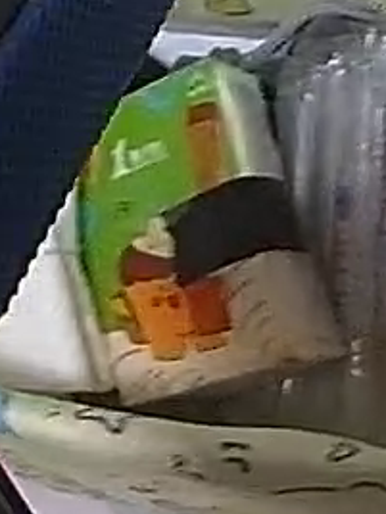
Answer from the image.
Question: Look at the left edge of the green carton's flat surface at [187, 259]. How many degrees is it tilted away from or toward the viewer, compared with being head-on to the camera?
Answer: away by 34 degrees

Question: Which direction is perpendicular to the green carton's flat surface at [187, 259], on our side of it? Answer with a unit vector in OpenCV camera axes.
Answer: x=-0.56, y=-0.06, z=-0.83

